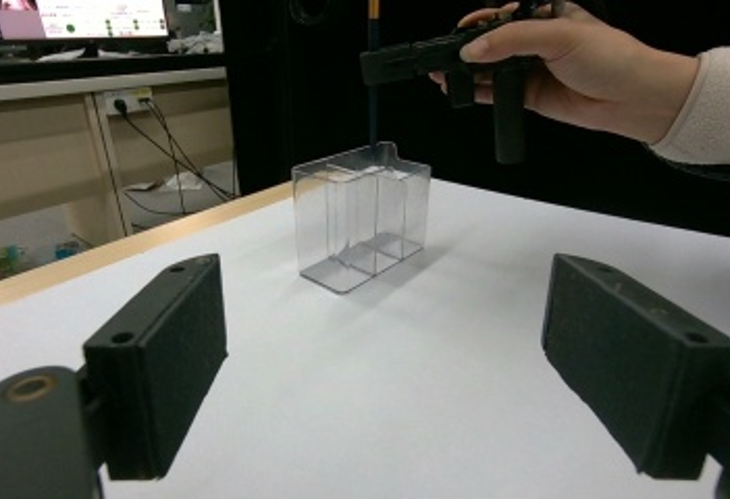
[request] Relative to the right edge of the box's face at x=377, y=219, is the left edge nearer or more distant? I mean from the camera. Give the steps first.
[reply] Normal (right, down, forward): (0.74, 0.34, -0.58)
Result: nearer
